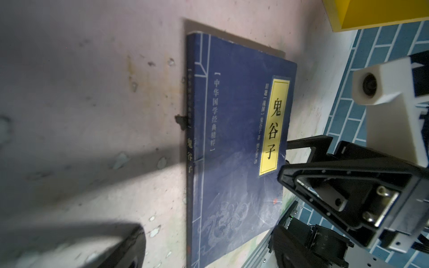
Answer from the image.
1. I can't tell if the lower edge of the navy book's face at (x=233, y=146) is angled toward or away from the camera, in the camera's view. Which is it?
Away.
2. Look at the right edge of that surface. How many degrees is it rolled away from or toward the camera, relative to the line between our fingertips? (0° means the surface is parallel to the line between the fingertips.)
37° away.
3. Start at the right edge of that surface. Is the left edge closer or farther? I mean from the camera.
Closer.
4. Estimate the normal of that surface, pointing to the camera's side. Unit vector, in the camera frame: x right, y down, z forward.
(0.63, 0.24, -0.74)
